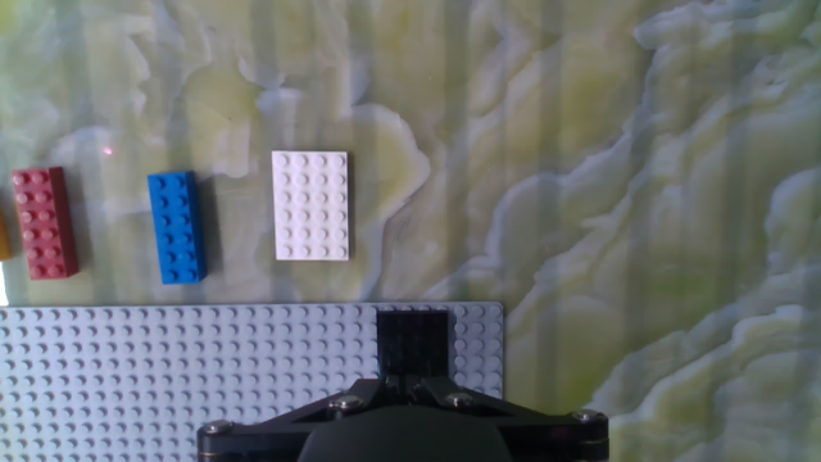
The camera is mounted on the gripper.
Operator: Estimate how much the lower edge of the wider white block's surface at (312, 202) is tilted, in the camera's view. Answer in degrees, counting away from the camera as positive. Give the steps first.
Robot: Normal (right, down, forward): (-0.02, 0.17, -0.98)
Result: 7
